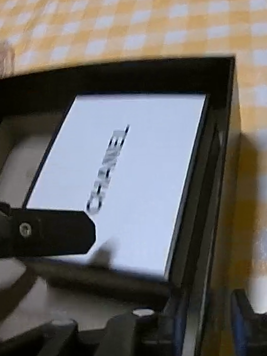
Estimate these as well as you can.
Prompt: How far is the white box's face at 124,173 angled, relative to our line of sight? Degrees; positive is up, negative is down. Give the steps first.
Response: Normal (right, down, forward): [-0.28, -0.59, -0.76]
Result: 39

